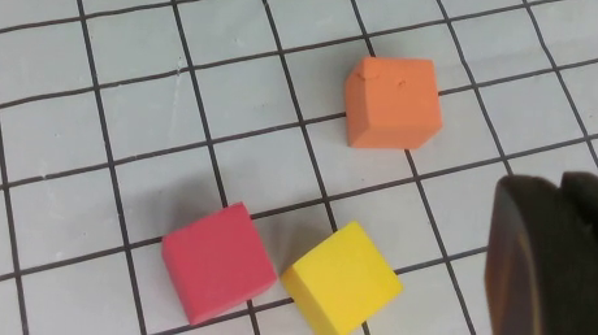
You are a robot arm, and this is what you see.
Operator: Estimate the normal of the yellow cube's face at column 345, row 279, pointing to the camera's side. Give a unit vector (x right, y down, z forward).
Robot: (0.20, -0.26, -0.94)
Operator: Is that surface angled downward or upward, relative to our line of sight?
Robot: up
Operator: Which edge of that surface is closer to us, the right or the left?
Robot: left
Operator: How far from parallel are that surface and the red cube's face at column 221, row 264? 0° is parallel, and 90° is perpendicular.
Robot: 2°
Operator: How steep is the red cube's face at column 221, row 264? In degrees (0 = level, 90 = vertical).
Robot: 4°
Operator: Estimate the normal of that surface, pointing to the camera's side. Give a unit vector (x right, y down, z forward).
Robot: (0.21, -0.24, -0.95)
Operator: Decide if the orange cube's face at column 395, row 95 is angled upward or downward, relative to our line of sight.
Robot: up
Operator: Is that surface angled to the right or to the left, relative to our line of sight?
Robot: right
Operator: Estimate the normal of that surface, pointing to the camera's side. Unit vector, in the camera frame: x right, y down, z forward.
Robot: (0.18, -0.27, -0.95)
